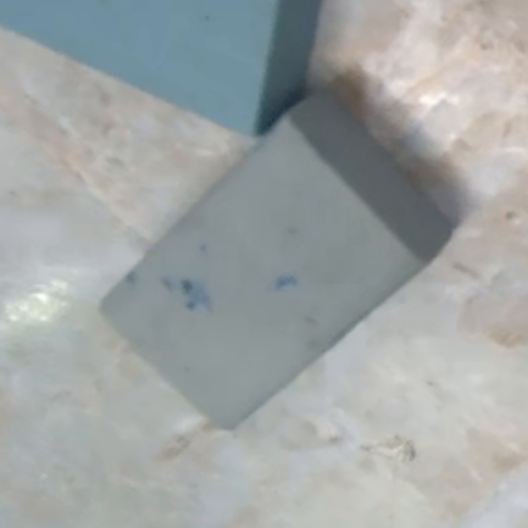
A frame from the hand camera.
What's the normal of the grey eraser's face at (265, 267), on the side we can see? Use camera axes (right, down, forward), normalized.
x=-0.55, y=0.47, z=-0.69
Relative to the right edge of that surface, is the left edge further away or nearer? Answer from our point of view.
Further away.
